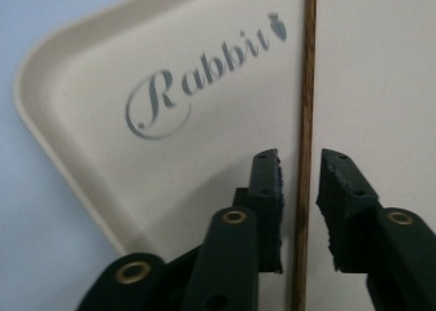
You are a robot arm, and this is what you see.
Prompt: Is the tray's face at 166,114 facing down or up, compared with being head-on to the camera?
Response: Up

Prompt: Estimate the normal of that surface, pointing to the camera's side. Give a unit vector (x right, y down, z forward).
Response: x=-0.03, y=-0.36, z=-0.93

